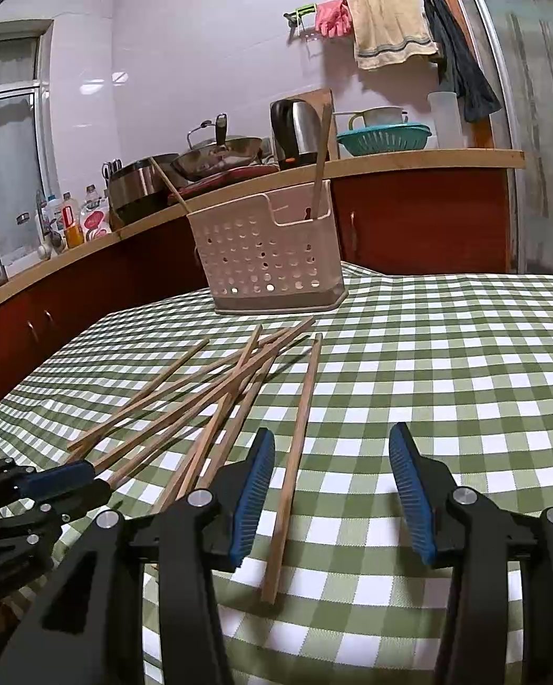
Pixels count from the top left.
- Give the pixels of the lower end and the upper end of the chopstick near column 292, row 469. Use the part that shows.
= column 267, row 603 and column 319, row 333
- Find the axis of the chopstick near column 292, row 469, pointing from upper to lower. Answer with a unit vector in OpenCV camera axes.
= [-0.21, 0.48, -0.85]
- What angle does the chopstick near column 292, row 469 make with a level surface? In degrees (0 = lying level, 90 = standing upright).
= 0°
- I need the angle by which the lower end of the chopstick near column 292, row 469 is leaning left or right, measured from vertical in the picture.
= left by 11°
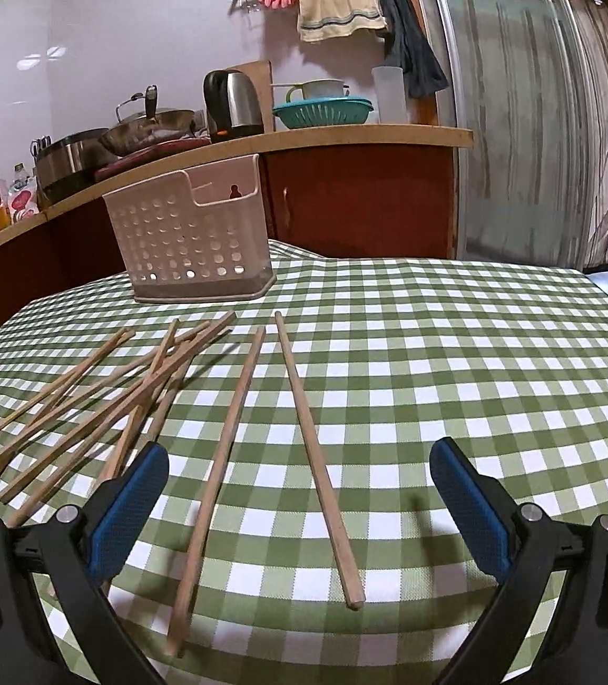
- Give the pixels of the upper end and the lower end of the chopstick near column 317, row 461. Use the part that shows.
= column 276, row 312 and column 359, row 607
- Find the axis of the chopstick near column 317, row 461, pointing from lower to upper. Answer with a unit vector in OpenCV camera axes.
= [-0.19, -0.53, 0.83]
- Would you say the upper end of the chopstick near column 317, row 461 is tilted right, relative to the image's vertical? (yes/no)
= no
